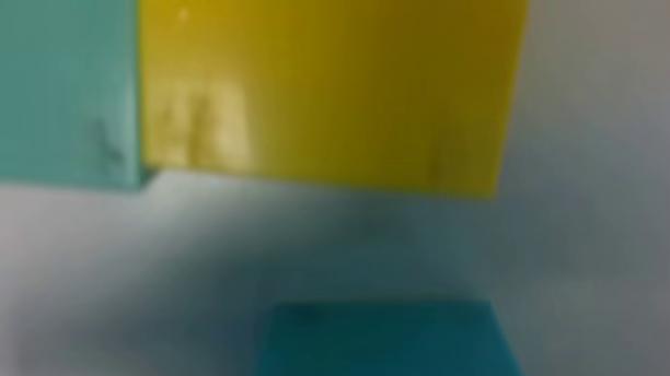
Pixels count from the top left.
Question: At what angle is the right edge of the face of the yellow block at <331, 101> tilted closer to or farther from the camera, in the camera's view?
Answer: Closer by 2°.

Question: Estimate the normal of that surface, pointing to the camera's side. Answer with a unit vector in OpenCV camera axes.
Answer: (-0.03, 0.15, -0.99)

